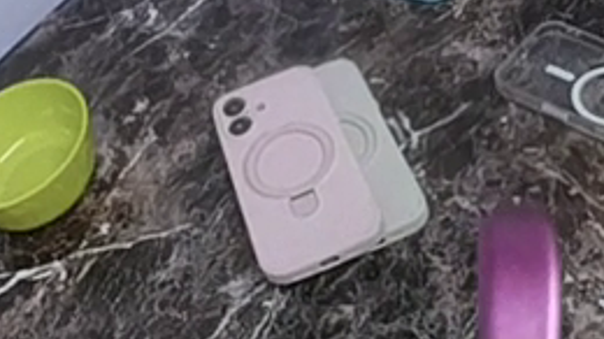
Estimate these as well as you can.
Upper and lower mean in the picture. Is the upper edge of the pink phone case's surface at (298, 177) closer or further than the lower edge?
Further.
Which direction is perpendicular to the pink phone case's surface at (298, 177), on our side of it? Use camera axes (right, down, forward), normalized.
(-0.26, -0.60, -0.76)
